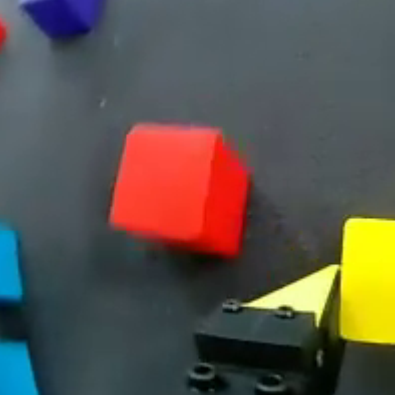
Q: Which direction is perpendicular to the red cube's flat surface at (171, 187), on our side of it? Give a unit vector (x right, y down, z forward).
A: x=-0.40, y=-0.27, z=-0.88
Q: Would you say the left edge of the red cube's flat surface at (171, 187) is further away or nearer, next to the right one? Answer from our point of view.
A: further away
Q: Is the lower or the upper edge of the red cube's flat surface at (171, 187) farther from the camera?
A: upper
